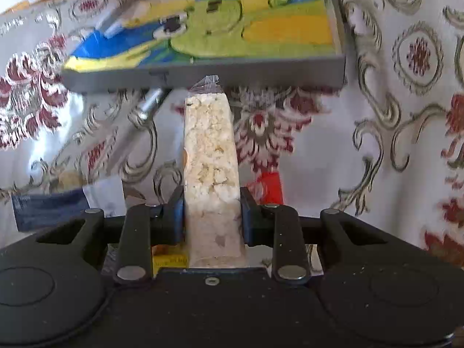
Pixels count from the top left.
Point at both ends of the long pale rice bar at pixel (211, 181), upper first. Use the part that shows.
(206, 93) and (217, 268)
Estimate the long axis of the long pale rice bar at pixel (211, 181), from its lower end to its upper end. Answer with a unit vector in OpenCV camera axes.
x=-0.10, y=-0.86, z=0.50
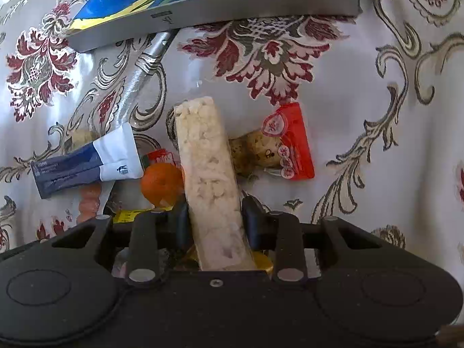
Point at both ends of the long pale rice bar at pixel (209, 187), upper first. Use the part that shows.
(192, 99) and (228, 274)
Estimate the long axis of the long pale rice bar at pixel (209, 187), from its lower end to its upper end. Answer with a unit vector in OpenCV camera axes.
x=-0.23, y=-0.88, z=0.41
